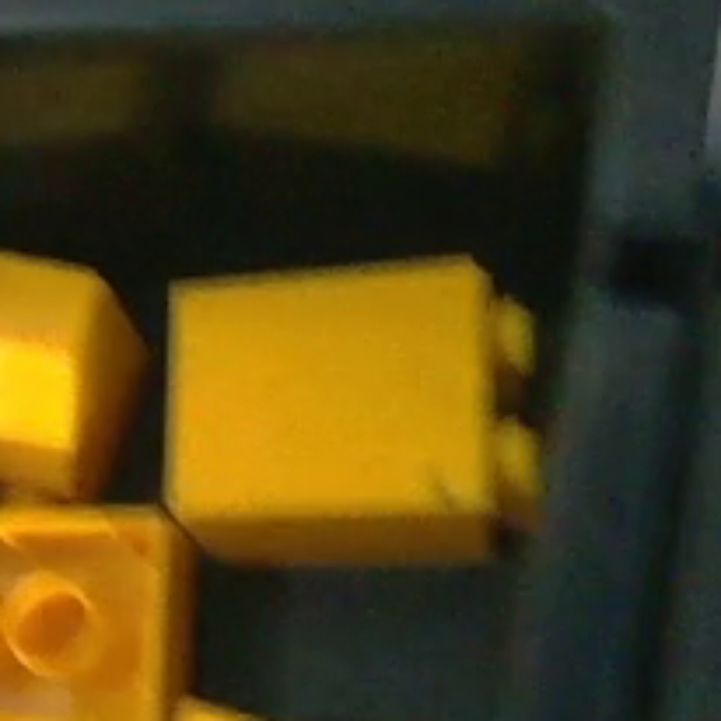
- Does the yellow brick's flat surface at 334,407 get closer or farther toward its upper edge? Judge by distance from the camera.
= farther
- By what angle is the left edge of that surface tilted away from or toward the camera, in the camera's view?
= away by 7°
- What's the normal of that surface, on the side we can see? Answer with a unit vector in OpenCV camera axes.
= x=-0.11, y=-0.31, z=-0.94
